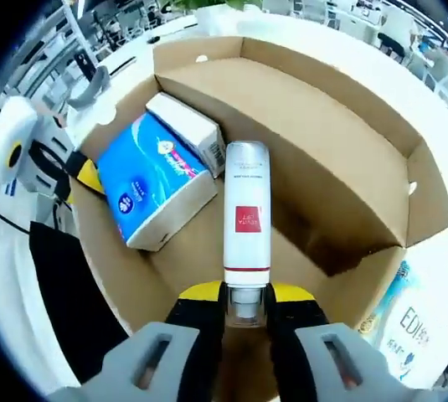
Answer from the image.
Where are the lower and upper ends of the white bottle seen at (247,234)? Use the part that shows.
(244,326) and (249,141)
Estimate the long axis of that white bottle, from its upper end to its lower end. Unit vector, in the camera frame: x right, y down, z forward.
(-0.04, 0.99, -0.13)
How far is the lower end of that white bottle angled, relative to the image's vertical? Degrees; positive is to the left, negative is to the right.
2
